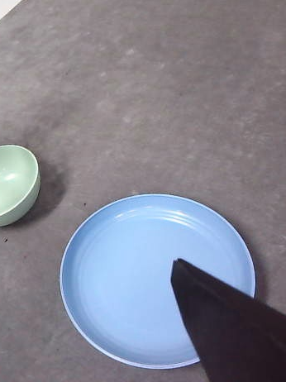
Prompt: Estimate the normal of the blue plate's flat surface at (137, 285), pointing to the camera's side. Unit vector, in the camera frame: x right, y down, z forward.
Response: (-0.07, -0.60, -0.80)

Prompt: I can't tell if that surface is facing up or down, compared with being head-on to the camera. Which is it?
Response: up

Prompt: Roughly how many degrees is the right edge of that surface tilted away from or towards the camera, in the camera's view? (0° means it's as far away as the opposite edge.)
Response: 4° towards the camera

